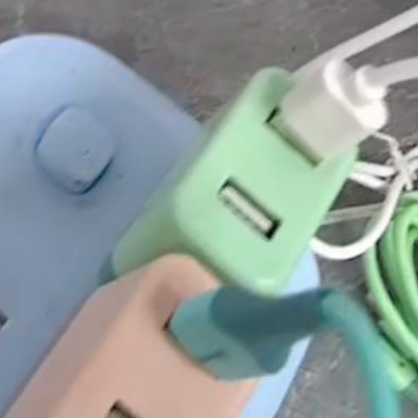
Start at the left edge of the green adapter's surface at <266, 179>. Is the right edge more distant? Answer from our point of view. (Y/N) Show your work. Normal (right, down, forward): x=0.36, y=-0.35, z=-0.86
Result: Y
